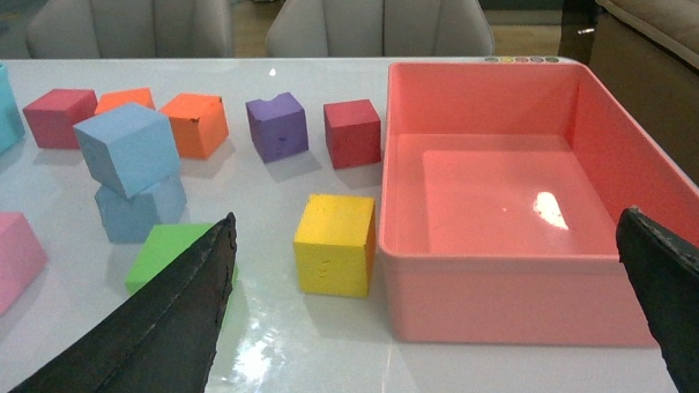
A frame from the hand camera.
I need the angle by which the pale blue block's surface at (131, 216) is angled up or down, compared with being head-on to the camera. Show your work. Normal (right, down, forward): (0.04, 0.63, -0.78)
Result: 43° down
